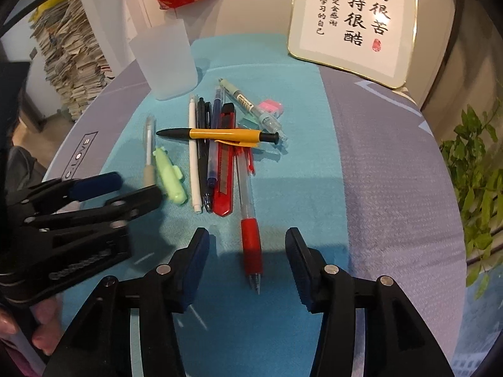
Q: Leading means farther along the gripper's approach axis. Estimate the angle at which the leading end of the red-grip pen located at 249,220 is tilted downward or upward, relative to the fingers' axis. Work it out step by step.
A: Ends: upper 241,147; lower 256,293
Axis, lower to upper (right, down, forward): (-0.10, -0.84, 0.54)
Fingers: (-0.02, -0.29, 0.96)
Result: Upward by 40°.
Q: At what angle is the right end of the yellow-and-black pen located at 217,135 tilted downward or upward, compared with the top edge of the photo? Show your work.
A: Ends: right 279,140; left 156,132
Result: Downward by 4°.
